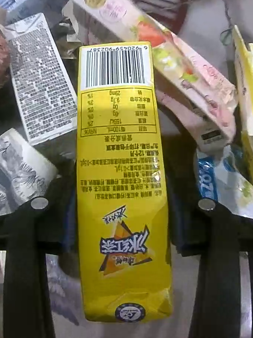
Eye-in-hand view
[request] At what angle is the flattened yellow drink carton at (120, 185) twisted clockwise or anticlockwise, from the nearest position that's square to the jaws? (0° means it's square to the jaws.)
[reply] 3 deg anticlockwise
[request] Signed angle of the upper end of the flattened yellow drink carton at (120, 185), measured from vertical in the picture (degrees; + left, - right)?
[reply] 3
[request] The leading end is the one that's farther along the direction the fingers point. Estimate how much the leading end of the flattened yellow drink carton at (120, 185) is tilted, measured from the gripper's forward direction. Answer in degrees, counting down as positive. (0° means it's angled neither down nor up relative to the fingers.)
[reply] -53
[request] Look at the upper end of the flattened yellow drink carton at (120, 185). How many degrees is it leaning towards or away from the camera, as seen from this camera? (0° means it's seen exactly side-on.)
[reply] 3 deg away
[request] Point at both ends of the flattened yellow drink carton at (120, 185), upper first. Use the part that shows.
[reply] (114, 42) and (127, 323)
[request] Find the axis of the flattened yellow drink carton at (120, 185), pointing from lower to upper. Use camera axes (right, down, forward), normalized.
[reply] [-0.05, -0.99, 0.10]
